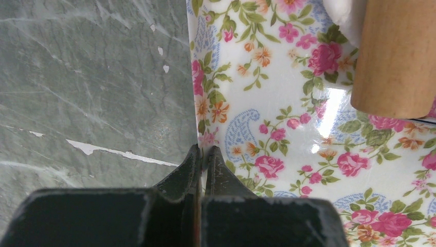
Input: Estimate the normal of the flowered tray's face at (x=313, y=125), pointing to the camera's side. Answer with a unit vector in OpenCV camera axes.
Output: (-0.10, 0.40, -0.91)
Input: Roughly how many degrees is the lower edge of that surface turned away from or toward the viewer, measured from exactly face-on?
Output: Away by 25°.
